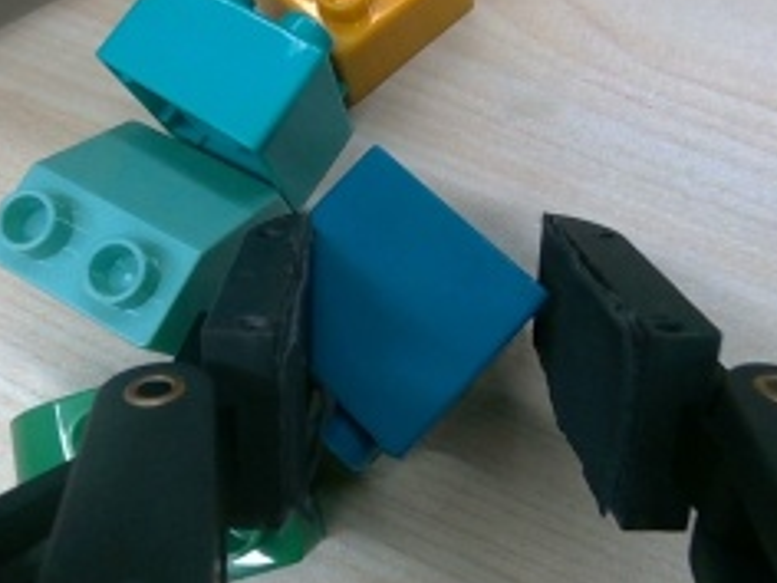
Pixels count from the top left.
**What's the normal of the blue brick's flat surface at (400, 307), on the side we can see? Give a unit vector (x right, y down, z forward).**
[-0.09, -0.18, -0.98]

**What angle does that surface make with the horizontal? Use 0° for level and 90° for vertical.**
1°

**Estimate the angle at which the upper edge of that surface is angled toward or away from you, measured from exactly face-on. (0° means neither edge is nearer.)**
9° away

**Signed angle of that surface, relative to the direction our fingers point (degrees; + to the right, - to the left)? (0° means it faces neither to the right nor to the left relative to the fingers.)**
-8

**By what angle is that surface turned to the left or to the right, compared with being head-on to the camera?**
4° left

